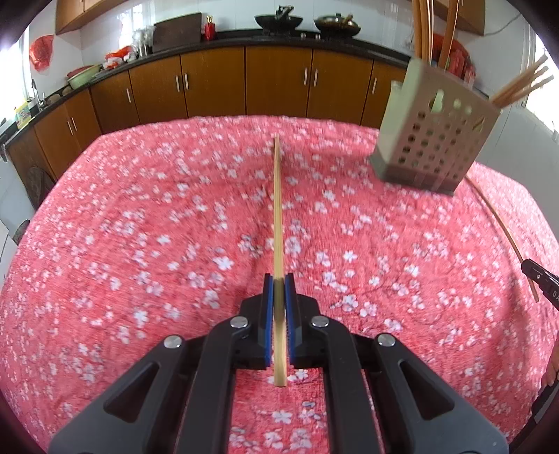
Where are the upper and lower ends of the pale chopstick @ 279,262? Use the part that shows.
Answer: 276,136 and 281,386
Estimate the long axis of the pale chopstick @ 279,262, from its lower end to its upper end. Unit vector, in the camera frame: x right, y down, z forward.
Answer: x=-0.02, y=-0.71, z=0.71
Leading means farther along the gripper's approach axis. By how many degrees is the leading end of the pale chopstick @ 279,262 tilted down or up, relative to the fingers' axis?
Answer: 30 degrees up
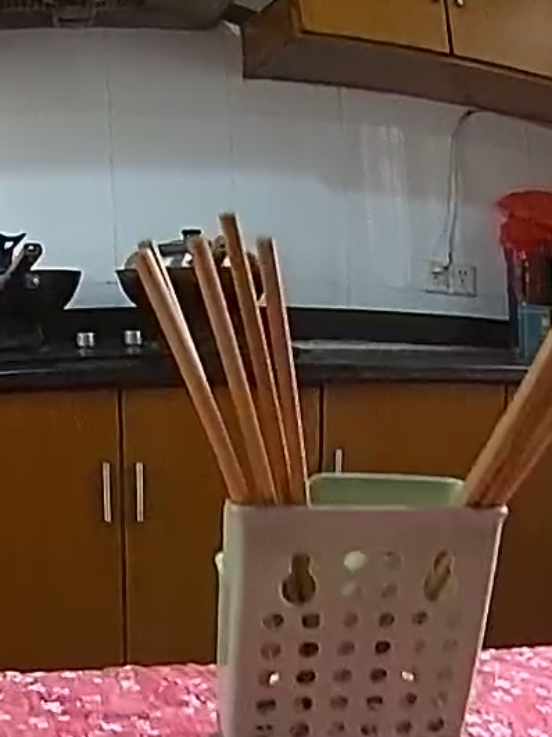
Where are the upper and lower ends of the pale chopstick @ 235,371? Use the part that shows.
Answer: 196,239 and 270,505
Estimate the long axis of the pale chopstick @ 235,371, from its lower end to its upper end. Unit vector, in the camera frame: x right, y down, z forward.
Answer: x=-0.19, y=-0.83, z=-0.52
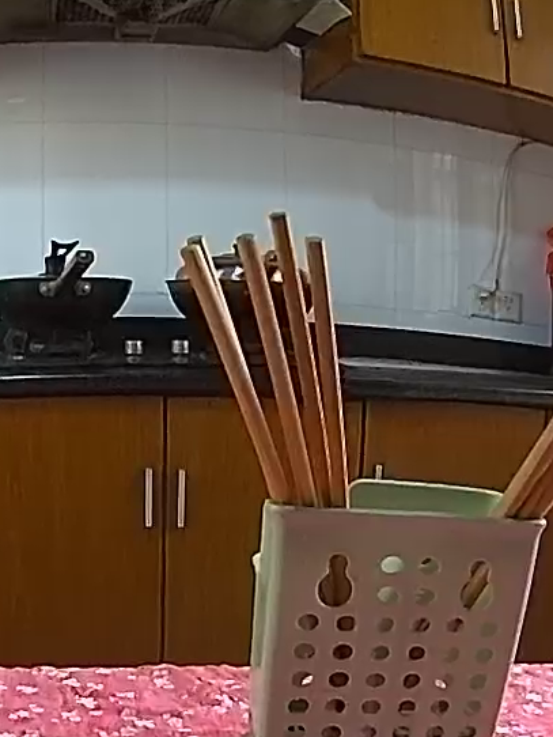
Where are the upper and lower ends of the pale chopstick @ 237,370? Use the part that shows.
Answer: 187,239 and 283,504
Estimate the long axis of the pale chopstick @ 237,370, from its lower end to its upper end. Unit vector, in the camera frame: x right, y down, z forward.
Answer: x=-0.28, y=-0.89, z=-0.36
